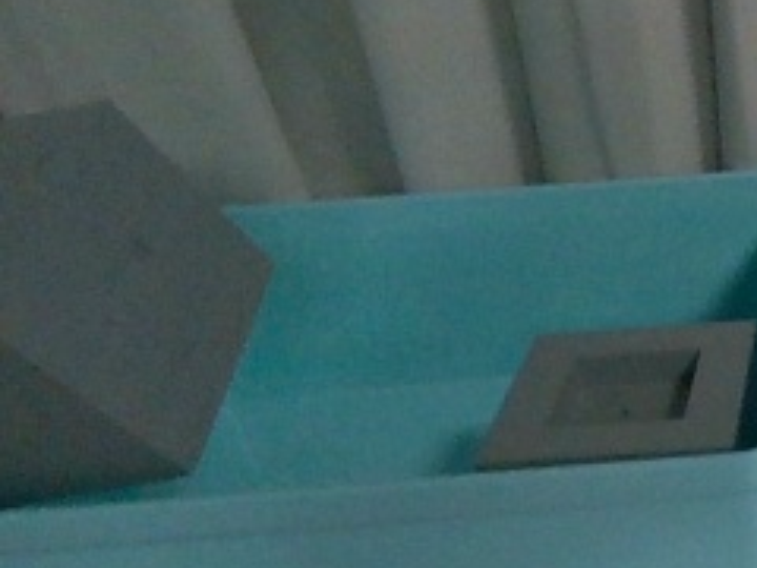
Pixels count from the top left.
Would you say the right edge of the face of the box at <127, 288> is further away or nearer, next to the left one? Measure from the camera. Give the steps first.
Normal (right, down, forward): x=0.74, y=-0.47, z=-0.47
Result: further away
